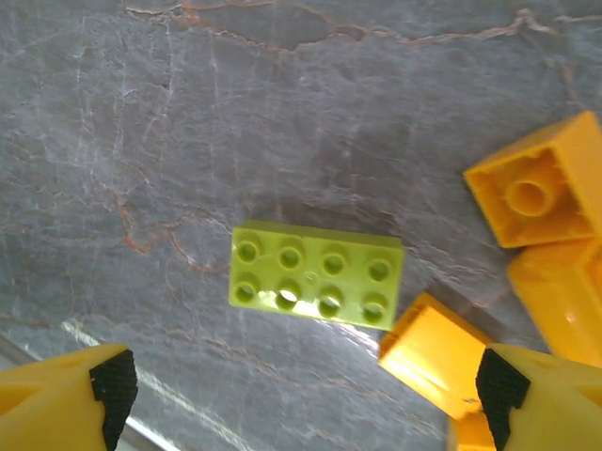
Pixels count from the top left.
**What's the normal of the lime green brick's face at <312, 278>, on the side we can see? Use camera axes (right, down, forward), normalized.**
x=-0.20, y=0.20, z=-0.96

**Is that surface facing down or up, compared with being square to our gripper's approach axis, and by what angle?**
up by 15 degrees

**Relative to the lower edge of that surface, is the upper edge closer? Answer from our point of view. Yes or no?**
yes

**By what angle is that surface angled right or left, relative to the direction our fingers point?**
left by 11 degrees

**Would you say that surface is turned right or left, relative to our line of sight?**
left

